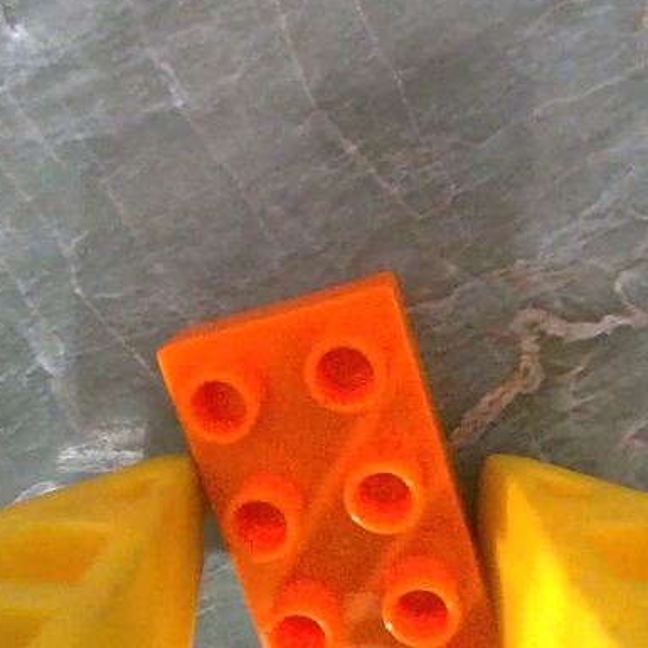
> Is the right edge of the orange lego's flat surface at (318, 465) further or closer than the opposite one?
Closer
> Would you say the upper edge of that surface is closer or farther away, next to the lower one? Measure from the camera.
Closer
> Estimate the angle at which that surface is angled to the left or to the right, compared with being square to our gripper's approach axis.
To the left by 6 degrees
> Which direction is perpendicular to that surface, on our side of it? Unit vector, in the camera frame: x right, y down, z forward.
[-0.14, 0.24, -0.96]
